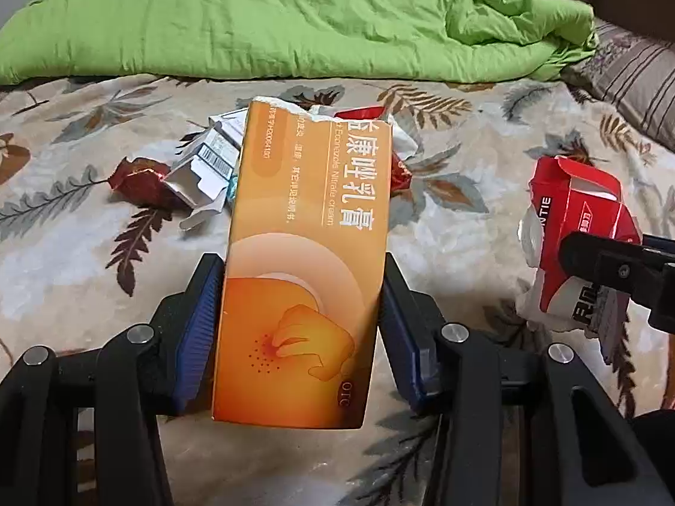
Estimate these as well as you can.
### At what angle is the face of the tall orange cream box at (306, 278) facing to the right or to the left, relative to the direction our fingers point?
1° to the right

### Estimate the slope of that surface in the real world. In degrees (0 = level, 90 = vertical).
40°

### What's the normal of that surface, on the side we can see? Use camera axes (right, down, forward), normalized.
[0.14, -0.04, -0.99]

